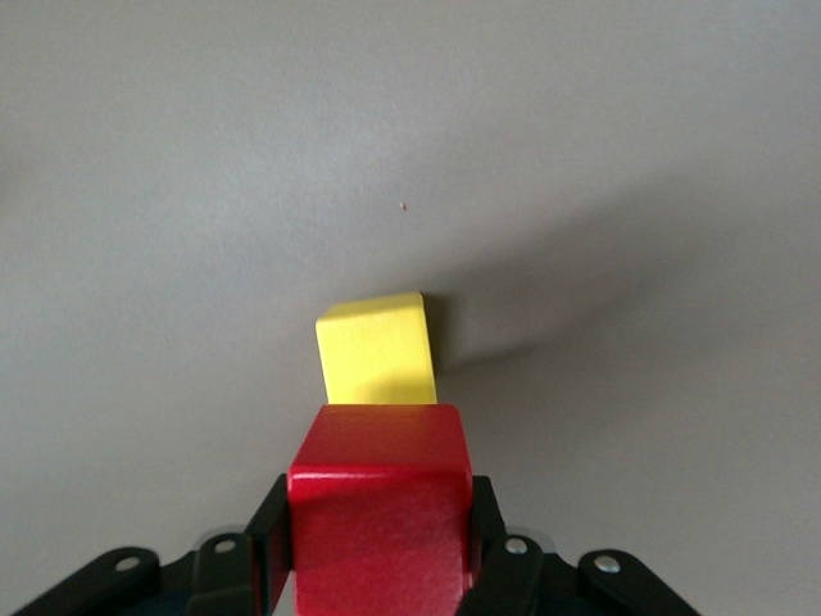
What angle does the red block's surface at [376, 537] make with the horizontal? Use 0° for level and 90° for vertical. 3°
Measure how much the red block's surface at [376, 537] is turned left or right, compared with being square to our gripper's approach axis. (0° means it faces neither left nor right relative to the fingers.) Left by 1°
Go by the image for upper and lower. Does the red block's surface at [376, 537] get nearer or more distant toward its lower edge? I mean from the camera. More distant
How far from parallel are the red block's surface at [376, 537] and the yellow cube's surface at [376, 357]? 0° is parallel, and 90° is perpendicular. 2°
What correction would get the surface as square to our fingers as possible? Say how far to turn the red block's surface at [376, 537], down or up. Turn it up by 4°
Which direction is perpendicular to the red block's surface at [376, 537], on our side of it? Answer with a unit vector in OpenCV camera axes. [-0.02, 0.14, -0.99]
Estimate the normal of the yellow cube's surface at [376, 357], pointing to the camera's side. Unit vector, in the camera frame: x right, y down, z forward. [-0.03, 0.11, -0.99]
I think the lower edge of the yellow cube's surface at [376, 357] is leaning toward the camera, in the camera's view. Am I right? No
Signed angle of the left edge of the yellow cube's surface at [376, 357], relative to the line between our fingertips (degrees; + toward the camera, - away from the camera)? -1
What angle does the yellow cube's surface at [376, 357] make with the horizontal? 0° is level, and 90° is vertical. 4°
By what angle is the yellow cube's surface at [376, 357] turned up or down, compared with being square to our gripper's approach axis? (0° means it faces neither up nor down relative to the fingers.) Down by 2°
